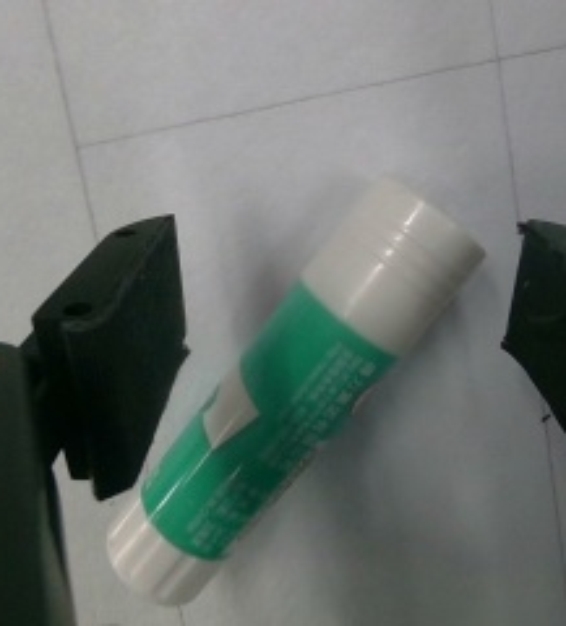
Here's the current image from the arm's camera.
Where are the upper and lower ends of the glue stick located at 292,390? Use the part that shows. 443,214 and 126,583
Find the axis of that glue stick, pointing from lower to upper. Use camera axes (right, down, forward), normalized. (0.63, -0.76, -0.19)
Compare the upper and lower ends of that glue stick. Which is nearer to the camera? upper
